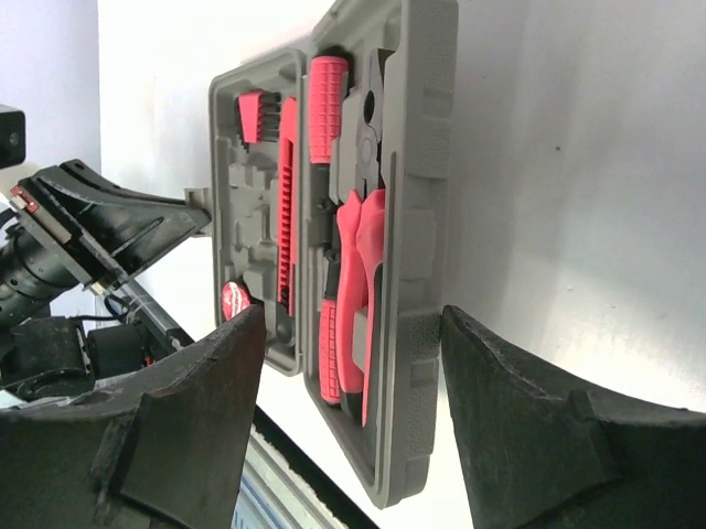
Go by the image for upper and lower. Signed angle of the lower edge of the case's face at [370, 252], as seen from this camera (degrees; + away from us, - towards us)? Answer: 3
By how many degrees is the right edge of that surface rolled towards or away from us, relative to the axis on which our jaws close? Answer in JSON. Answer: {"direction": "towards", "degrees": 68}
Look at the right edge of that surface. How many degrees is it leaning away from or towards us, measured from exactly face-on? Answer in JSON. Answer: {"direction": "towards", "degrees": 65}
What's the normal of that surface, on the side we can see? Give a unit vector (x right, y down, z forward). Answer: x=-0.92, y=0.03, z=-0.38
